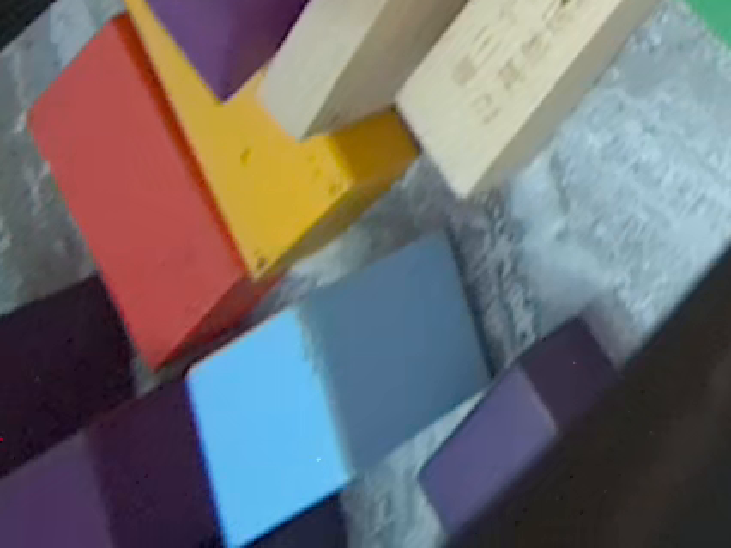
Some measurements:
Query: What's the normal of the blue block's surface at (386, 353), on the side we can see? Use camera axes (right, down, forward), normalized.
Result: [0.55, -0.27, -0.79]
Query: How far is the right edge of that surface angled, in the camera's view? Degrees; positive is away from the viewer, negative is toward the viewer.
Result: 35
